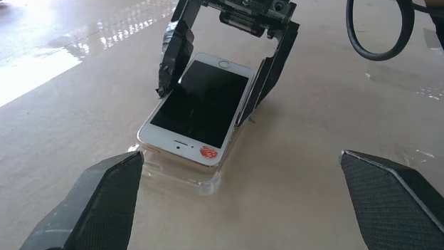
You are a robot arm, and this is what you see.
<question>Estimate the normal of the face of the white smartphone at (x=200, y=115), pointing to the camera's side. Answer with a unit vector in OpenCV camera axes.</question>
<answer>(0.12, -0.72, -0.68)</answer>
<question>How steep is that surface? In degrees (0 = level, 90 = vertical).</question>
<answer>4 degrees</answer>
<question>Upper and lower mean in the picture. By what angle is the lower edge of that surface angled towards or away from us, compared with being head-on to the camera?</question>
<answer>towards us by 48 degrees</answer>
